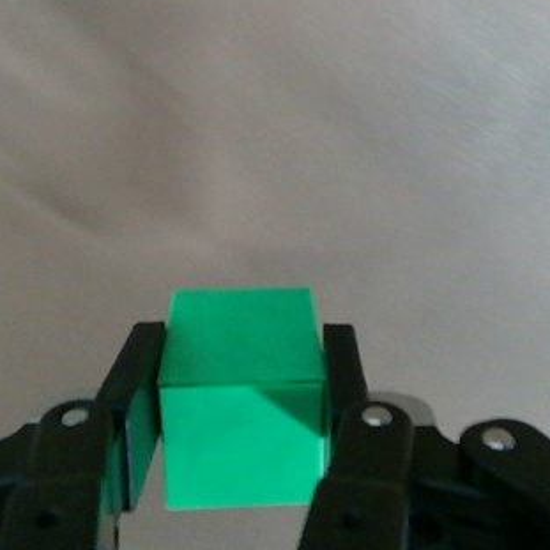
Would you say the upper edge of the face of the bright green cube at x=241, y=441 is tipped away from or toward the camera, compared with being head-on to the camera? Toward.
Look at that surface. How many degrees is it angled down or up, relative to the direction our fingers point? 9 degrees down.
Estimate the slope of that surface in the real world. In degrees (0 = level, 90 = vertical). 13 degrees.
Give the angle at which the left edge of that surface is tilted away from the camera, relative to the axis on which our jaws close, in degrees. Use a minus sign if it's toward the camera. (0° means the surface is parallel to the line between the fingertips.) 2
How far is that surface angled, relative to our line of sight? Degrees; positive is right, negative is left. -7
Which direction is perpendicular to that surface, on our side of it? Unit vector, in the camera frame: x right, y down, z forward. (-0.06, 0.44, -0.90)
